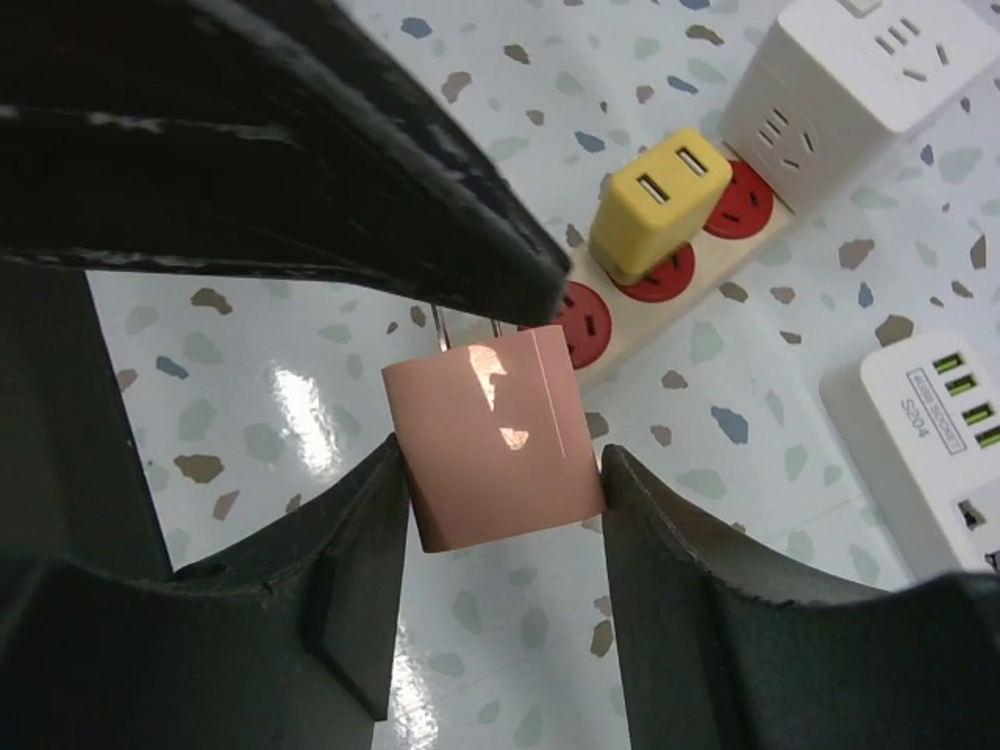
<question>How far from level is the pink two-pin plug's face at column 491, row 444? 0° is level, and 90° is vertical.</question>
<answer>15°</answer>
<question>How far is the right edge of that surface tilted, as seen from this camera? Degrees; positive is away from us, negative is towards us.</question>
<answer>-5</answer>
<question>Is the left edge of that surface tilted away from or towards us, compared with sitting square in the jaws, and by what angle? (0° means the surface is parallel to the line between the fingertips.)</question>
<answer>Away from us by 3°</answer>
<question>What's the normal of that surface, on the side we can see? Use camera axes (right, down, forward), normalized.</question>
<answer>x=-0.08, y=-0.03, z=-1.00</answer>
